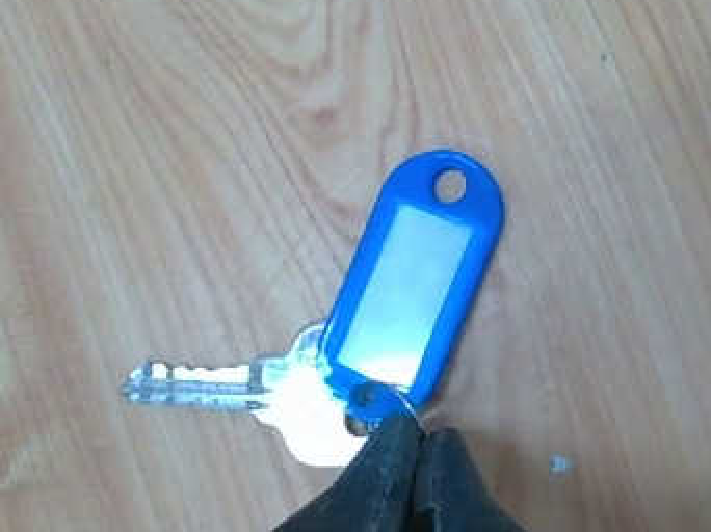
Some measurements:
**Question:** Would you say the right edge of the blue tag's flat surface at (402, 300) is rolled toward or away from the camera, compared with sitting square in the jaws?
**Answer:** toward the camera

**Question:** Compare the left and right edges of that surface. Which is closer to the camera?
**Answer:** the right edge

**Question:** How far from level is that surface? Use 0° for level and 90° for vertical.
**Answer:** 1°

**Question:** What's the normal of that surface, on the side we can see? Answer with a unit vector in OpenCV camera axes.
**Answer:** (-0.31, -0.09, -0.95)

